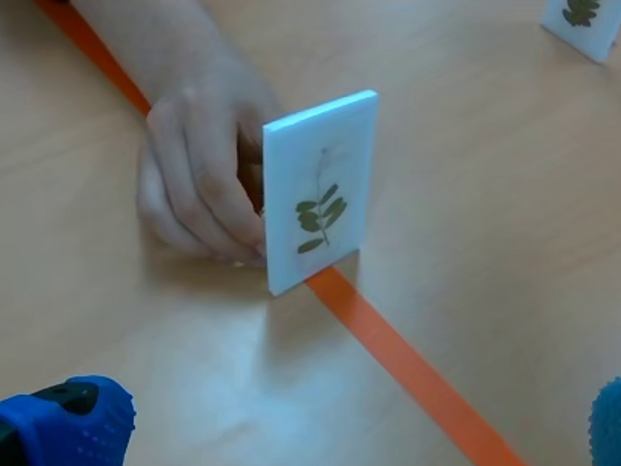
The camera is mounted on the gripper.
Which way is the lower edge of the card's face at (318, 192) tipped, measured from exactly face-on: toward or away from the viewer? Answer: away
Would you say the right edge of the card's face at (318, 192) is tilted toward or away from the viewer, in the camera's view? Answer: away
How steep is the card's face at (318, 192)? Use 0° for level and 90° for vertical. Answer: 83 degrees
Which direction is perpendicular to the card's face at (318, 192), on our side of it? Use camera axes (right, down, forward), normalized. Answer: (0.60, 0.52, -0.60)
